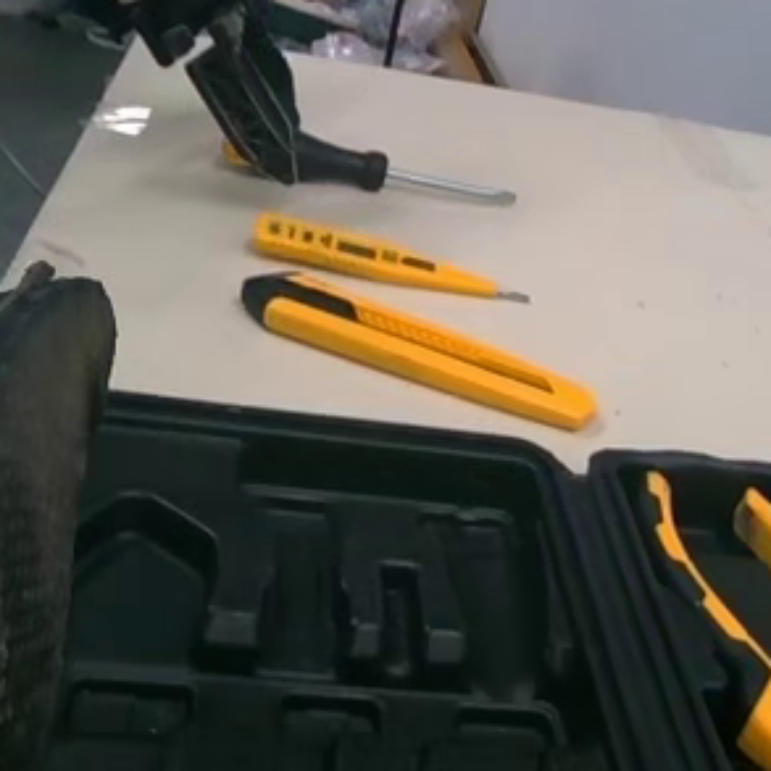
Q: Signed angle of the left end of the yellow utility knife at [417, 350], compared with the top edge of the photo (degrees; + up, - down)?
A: 20
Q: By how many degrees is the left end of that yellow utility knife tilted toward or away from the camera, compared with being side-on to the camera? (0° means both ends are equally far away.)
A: away by 6°
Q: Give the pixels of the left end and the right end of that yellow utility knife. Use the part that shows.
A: [242, 287] and [595, 414]
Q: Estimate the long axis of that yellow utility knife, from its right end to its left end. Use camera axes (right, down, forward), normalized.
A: x=-0.93, y=-0.34, z=0.11
